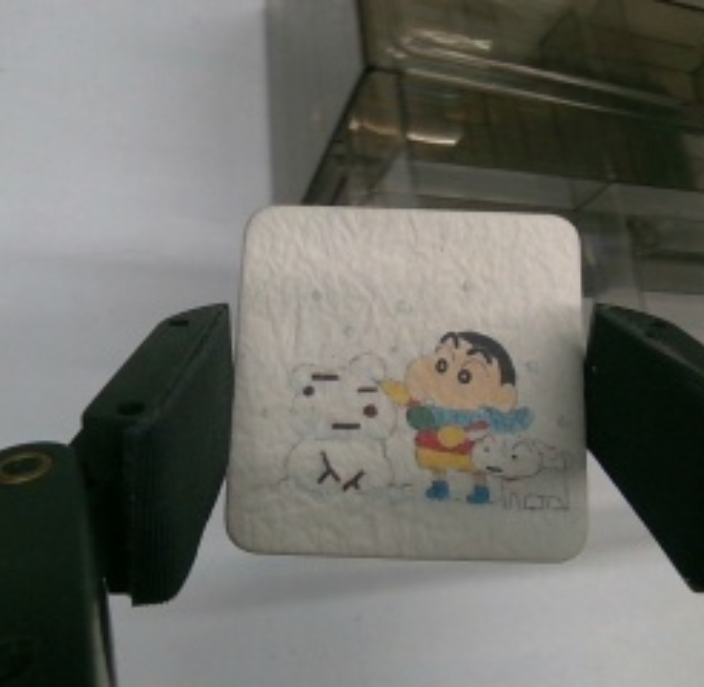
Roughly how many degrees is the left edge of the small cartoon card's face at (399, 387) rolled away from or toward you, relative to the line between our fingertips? 0 degrees.
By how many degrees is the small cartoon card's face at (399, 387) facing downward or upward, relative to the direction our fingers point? Upward by 30 degrees.
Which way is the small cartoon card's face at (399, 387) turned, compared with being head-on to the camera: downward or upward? Upward.
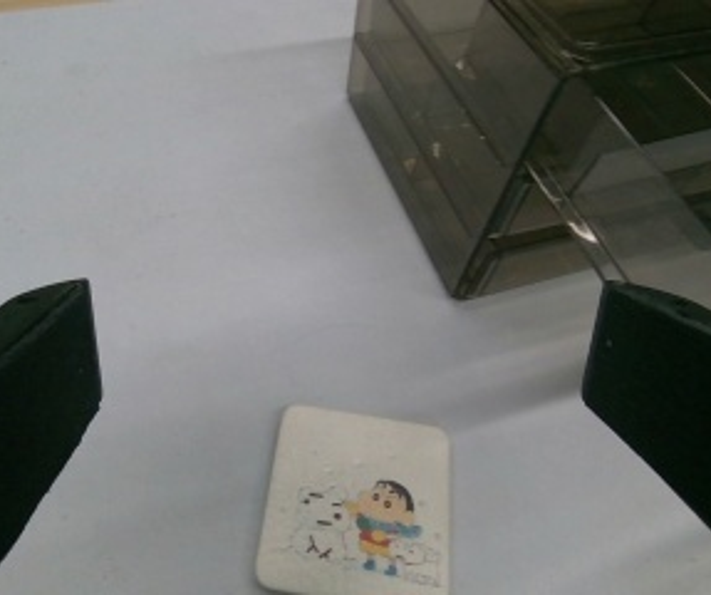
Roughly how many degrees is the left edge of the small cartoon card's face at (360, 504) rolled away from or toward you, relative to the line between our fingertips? Toward me by 1 degree.
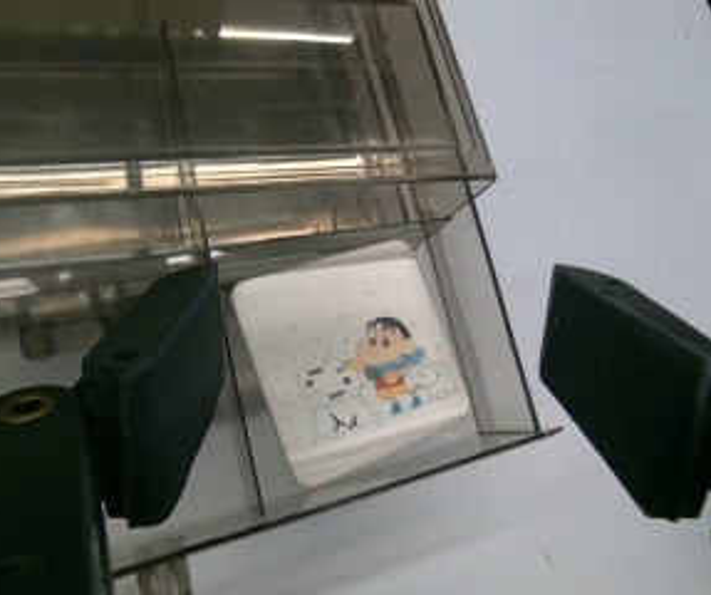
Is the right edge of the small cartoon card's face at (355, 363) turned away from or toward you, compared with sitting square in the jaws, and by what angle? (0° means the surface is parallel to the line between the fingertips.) Away from me by 19 degrees.
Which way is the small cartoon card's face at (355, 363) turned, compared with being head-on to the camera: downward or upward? Upward.
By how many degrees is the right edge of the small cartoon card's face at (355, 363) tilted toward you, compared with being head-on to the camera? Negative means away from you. -20
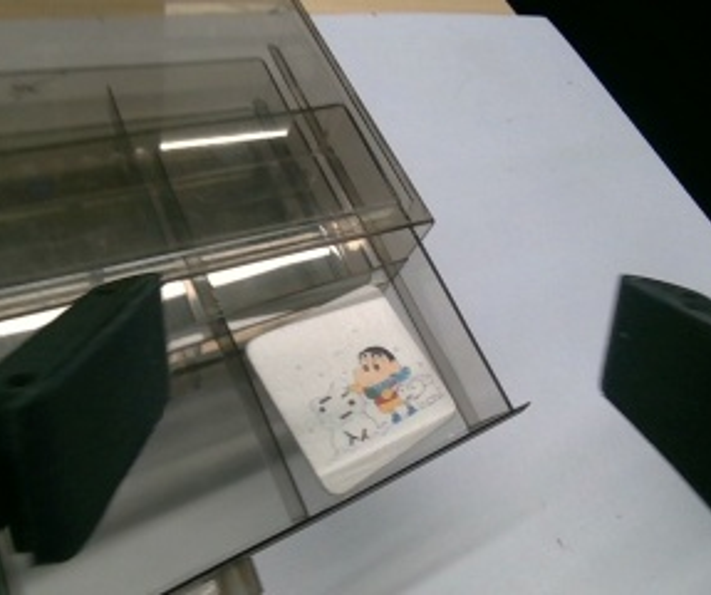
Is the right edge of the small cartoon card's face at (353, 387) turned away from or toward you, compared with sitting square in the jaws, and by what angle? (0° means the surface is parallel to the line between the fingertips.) Away from me by 18 degrees.
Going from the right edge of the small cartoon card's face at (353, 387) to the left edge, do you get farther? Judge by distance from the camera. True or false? False.
